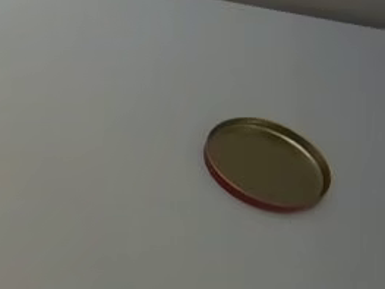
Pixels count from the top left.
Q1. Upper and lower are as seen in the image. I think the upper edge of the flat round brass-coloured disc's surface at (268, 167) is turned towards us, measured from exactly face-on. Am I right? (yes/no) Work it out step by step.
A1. Normal (right, down, forward): [0.36, -0.62, -0.70]
Result: no

